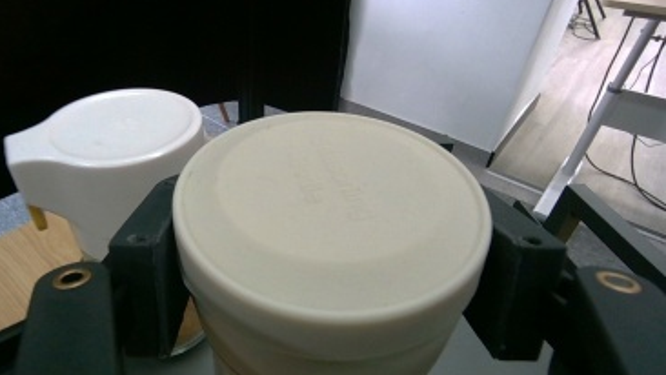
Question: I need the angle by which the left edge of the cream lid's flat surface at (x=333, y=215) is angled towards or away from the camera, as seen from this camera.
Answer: 8° towards

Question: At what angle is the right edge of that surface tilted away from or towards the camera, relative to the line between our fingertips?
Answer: 0°

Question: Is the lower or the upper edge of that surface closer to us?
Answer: lower

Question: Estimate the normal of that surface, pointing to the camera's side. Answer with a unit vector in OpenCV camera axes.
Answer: (0.10, -0.74, -0.66)

